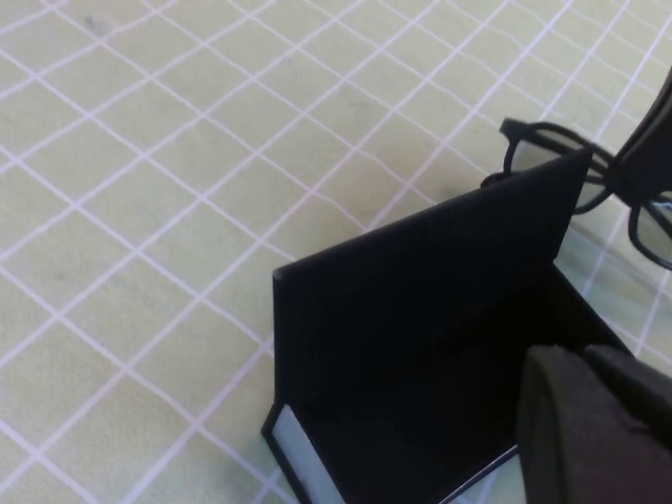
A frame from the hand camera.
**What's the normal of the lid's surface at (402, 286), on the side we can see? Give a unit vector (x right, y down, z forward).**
(0.57, 0.54, -0.61)

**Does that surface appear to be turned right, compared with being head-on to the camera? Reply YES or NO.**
YES

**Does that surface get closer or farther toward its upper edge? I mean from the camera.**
closer

